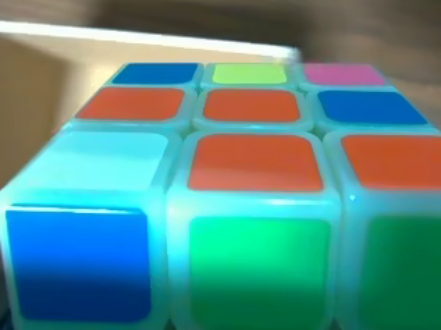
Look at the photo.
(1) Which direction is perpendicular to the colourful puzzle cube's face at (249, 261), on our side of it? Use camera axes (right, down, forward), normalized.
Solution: [-0.07, 0.42, -0.91]
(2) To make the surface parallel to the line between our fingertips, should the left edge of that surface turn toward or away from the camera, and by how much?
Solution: turn it toward the camera by 1 degree
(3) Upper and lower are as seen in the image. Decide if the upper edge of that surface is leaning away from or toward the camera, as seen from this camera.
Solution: toward the camera
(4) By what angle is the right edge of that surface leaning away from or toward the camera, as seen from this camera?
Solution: toward the camera by 1 degree
